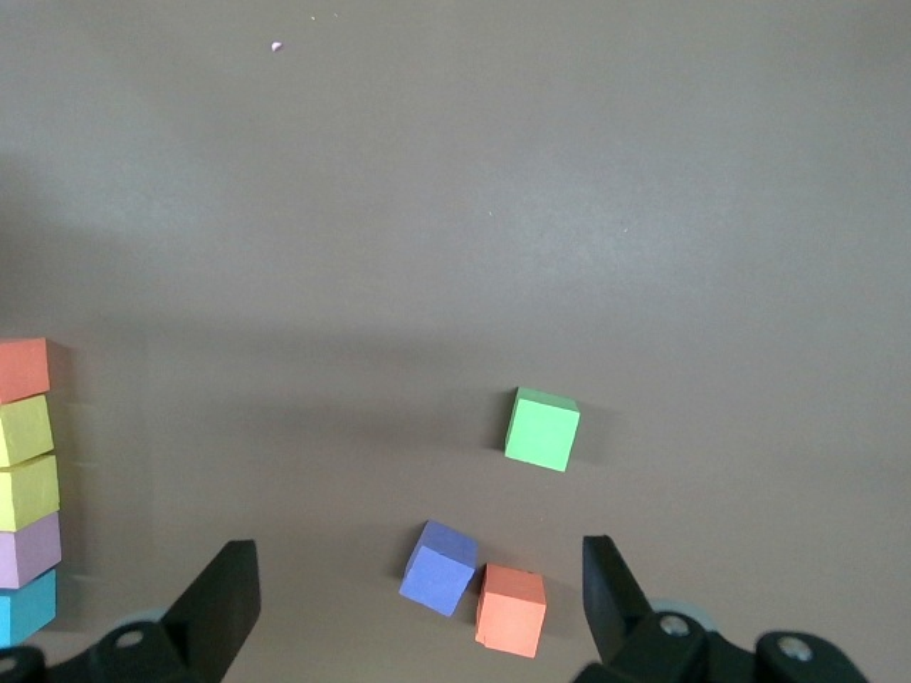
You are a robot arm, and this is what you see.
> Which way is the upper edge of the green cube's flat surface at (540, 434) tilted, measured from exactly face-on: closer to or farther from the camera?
closer to the camera
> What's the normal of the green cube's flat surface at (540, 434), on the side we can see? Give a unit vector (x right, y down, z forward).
x=-0.08, y=0.11, z=-0.99
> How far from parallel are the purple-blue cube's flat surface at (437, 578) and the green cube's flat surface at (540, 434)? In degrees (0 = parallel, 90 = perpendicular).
2°
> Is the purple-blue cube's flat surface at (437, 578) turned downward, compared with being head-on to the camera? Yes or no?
yes
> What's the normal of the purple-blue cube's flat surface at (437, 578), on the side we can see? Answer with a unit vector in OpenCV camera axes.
x=-0.05, y=0.10, z=-0.99
